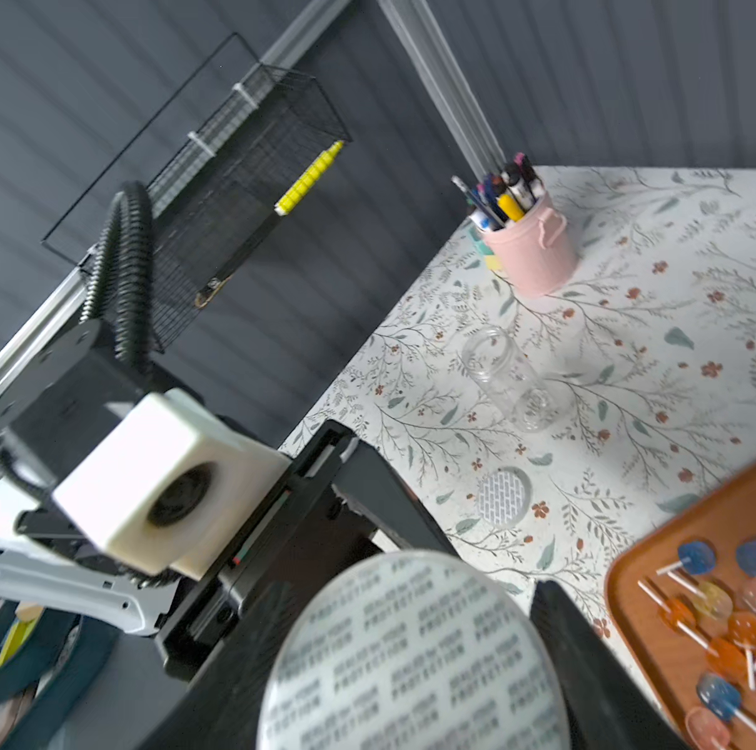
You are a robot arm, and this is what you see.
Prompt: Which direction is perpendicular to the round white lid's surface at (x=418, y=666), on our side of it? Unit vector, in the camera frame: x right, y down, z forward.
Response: x=-0.10, y=-0.70, z=-0.71

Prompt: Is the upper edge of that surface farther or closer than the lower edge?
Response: Farther

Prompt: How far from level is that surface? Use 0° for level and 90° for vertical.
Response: 34°

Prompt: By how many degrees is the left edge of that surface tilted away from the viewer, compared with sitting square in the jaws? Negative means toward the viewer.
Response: 2

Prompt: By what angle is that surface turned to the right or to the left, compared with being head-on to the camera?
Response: 2° left

